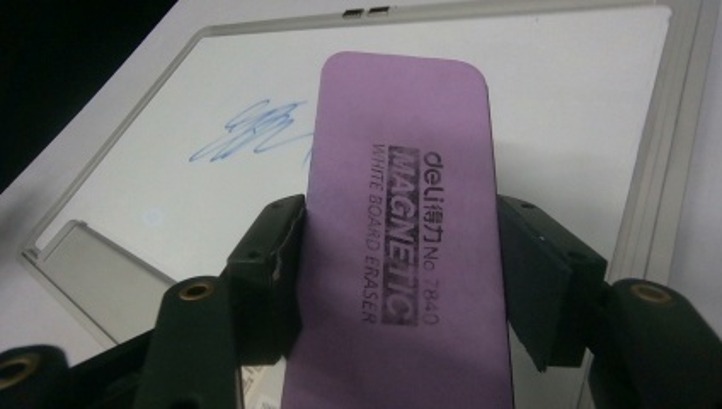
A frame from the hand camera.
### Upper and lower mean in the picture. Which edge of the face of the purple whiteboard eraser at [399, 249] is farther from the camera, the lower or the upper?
upper

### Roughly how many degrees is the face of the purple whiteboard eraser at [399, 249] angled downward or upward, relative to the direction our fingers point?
up by 38 degrees

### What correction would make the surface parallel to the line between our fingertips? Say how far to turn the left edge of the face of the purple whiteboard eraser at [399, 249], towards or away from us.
turn it towards us by 1 degree

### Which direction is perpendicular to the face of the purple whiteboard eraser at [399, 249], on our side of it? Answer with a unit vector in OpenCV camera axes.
x=0.00, y=-0.34, z=-0.94

